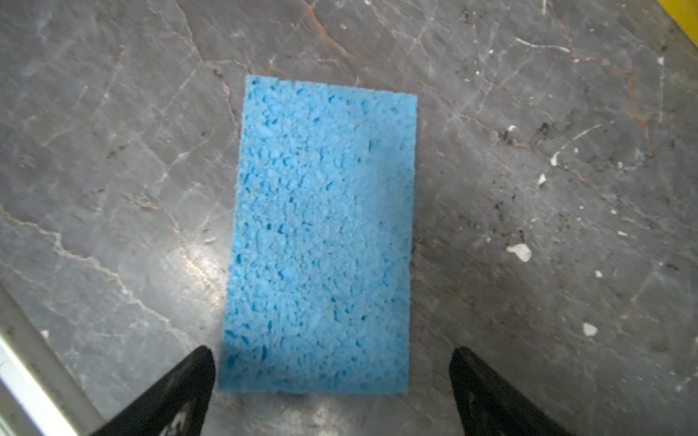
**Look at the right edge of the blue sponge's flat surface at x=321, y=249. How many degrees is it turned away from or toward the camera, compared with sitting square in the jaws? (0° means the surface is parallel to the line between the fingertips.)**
4° away

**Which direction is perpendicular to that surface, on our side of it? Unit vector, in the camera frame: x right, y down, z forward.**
x=0.15, y=-0.09, z=-0.99

